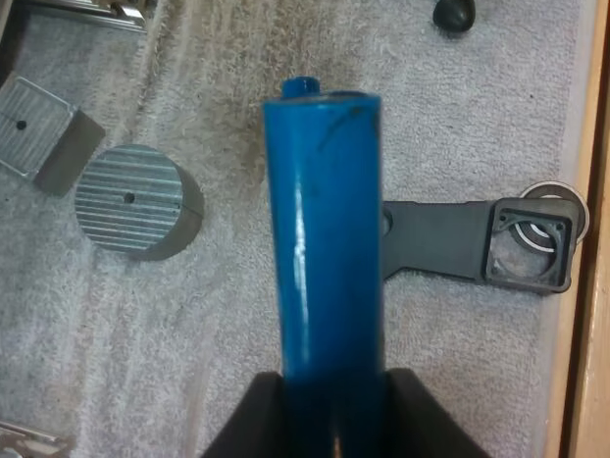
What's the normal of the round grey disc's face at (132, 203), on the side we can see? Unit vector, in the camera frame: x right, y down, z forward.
x=-0.13, y=-0.14, z=-0.98
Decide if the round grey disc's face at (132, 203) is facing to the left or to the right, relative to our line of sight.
Left.
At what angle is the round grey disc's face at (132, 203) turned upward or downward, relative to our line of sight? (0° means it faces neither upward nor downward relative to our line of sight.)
11 degrees up.
